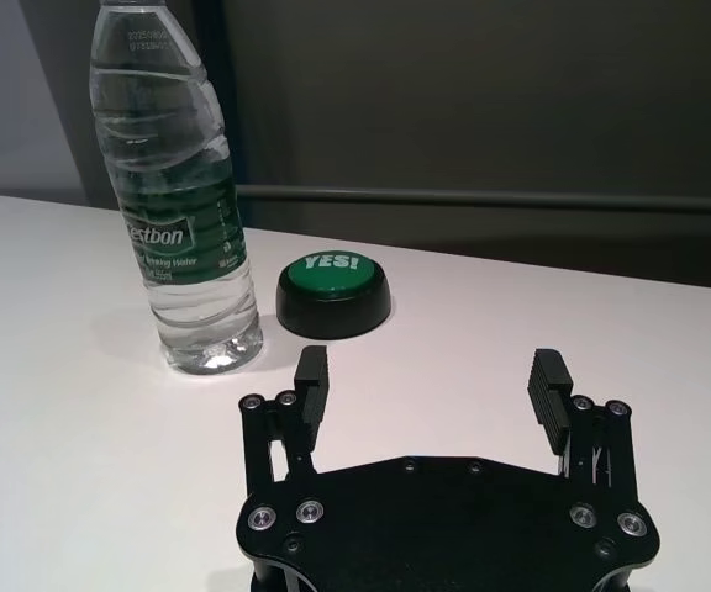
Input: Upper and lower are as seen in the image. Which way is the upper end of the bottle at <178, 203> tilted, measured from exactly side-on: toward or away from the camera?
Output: toward the camera
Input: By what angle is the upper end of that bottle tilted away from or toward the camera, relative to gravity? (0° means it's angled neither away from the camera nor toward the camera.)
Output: 2° away from the camera
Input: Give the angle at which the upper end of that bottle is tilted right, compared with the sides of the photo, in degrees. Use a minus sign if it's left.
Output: -14
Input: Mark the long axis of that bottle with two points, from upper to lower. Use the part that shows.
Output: <128, 0> and <220, 371>
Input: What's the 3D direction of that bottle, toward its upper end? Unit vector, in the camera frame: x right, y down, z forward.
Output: [-0.06, -0.88, -0.47]
